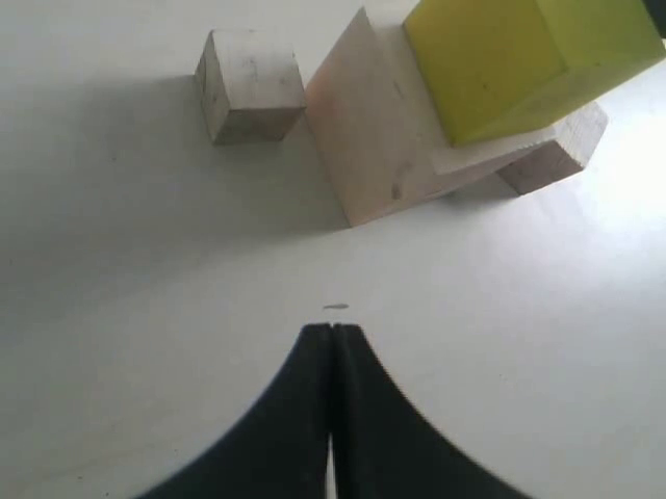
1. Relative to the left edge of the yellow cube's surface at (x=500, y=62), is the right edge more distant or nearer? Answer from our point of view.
Nearer.
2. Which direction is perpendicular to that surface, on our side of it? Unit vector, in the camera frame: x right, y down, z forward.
x=-0.84, y=0.28, z=-0.47
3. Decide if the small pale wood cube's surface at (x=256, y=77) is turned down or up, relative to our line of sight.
Up.
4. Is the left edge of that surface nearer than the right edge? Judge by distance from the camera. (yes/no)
Yes.
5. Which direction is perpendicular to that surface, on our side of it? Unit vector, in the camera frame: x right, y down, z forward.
x=0.40, y=-0.23, z=-0.89
